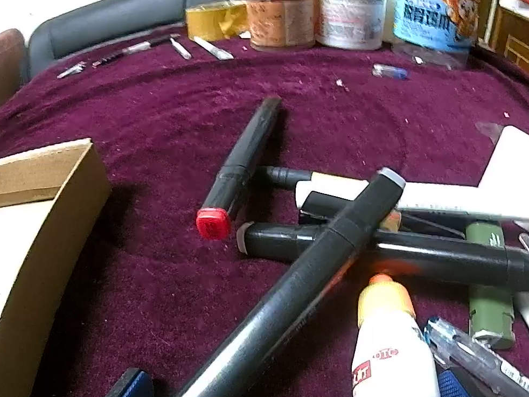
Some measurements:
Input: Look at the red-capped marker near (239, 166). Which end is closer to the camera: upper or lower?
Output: lower
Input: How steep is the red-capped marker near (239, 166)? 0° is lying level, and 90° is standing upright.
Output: 7 degrees
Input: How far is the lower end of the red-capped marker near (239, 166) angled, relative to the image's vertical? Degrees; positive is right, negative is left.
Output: -26
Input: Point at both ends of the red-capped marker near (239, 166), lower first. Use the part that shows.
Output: (206, 238) and (276, 96)
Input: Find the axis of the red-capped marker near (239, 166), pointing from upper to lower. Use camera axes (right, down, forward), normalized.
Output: [-0.18, 0.57, -0.80]
